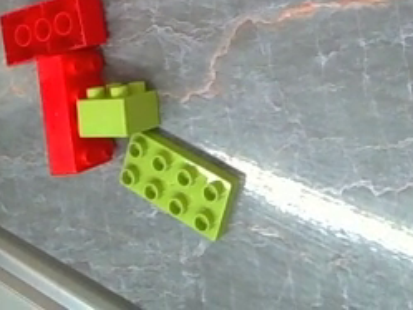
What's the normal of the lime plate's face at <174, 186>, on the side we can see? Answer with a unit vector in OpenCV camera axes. [-0.47, 0.22, -0.86]
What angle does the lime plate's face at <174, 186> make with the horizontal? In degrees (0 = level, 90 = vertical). 1°.
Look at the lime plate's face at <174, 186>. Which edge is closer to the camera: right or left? Right.
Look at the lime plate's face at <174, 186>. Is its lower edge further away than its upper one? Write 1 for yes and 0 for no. 1
